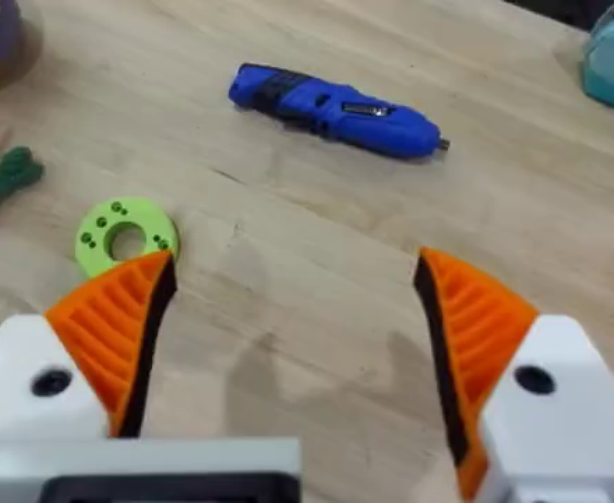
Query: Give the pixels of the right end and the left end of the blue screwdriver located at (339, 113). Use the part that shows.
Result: (448, 148) and (232, 78)
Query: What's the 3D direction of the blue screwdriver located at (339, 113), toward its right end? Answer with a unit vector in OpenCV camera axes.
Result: x=0.94, y=0.34, z=-0.07
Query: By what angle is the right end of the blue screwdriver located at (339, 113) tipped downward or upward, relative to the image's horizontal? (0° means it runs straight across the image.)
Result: Downward by 18 deg.
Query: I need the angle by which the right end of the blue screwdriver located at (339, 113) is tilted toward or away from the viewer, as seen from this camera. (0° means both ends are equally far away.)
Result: Toward the viewer by 6 deg.
